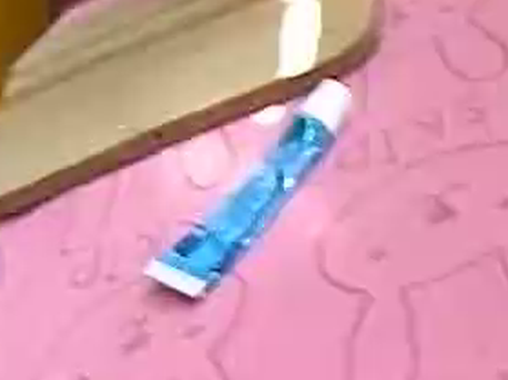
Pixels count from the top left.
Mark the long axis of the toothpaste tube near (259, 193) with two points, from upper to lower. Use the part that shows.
(351, 90) and (171, 300)
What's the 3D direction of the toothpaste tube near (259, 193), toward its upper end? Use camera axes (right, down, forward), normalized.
[0.60, -0.64, 0.49]
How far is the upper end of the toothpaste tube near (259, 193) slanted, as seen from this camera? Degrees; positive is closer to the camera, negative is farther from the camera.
-30
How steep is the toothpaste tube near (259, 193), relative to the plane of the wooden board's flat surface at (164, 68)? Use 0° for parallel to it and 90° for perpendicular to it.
1 degree.
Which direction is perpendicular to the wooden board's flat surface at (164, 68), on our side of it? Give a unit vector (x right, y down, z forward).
[-0.41, -0.75, -0.52]
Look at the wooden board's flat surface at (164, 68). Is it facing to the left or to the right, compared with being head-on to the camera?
To the left.
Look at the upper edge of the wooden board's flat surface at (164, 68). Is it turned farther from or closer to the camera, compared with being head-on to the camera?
Farther from the camera.
